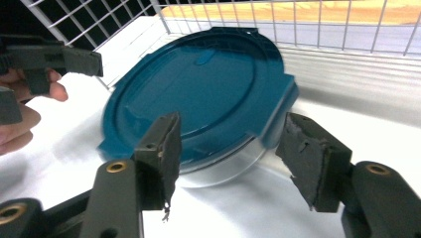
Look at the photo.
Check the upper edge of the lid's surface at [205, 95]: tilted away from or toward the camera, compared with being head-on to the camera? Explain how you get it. Normal (right, down, forward): (-0.32, -0.61, -0.73)
Result: Away from the camera
